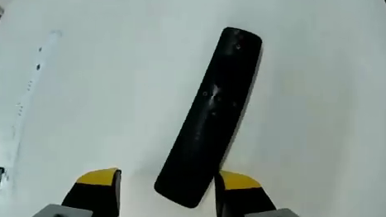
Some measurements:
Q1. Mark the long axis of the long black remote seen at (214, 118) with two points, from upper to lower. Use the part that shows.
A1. (244, 30) and (174, 202)

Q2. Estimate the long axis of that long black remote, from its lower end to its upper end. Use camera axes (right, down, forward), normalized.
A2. x=0.38, y=-0.92, z=0.11

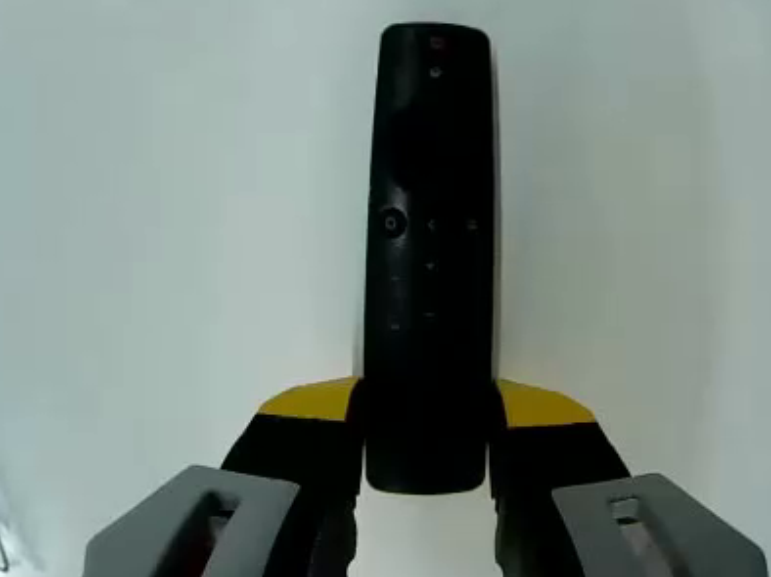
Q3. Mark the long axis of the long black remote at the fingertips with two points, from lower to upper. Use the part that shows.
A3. (423, 492) and (429, 24)

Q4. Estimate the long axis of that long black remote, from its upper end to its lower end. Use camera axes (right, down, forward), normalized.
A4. x=-0.02, y=1.00, z=0.03

